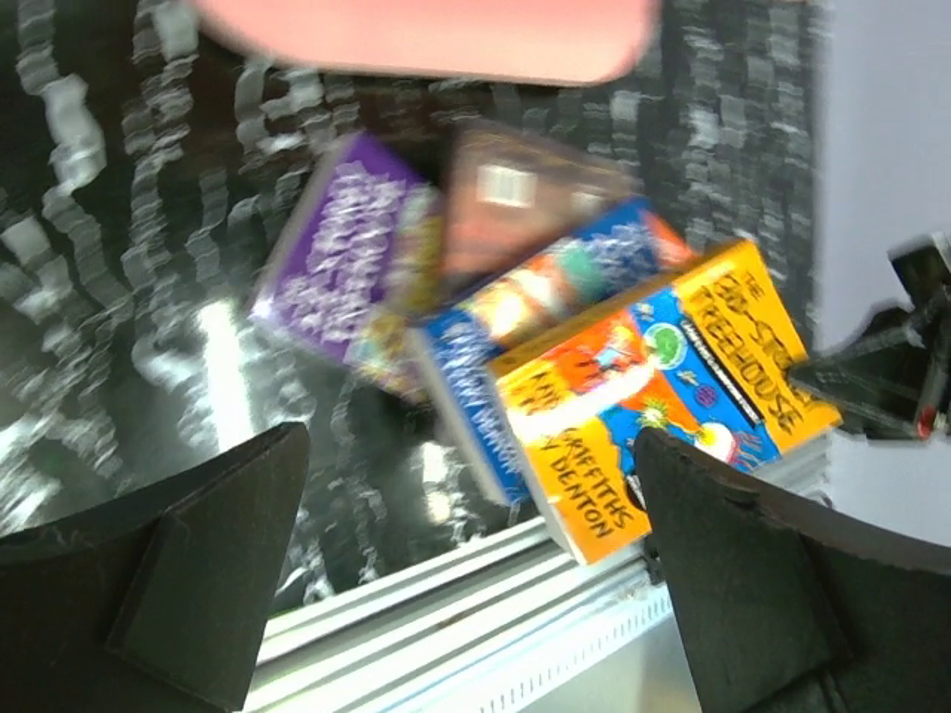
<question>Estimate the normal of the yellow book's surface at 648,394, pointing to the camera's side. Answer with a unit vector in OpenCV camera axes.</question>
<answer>(0.19, -0.07, -0.98)</answer>
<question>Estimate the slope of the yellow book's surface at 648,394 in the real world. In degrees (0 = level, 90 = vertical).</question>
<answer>26 degrees</answer>
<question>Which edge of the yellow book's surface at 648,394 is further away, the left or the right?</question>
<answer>The right edge</answer>
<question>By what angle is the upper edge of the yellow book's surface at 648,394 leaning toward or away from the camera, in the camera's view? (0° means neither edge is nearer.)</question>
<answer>1 degree away from the camera</answer>
